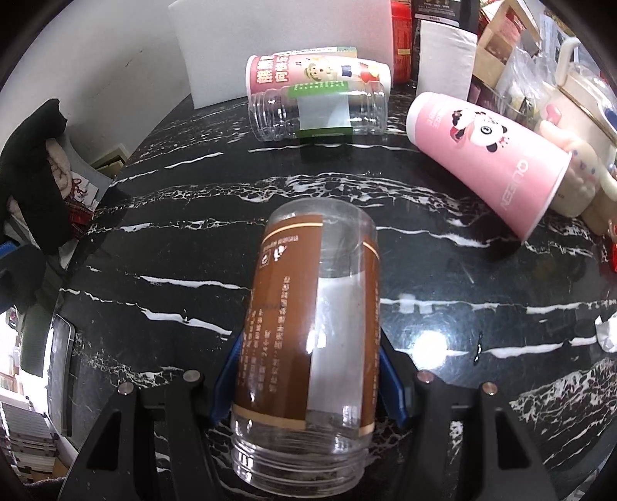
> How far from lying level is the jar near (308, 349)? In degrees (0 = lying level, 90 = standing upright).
2°
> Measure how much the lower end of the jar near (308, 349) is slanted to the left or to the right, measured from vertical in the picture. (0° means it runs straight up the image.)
4° to the left
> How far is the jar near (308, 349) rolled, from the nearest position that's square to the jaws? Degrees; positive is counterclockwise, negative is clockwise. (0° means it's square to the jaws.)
-5
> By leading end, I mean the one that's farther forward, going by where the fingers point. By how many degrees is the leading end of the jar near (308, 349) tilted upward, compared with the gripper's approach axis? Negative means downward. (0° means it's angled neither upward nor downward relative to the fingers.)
51
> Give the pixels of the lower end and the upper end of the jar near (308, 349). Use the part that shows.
(296, 497) and (317, 197)
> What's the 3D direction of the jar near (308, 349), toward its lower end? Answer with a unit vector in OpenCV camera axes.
x=-0.07, y=0.88, z=-0.47
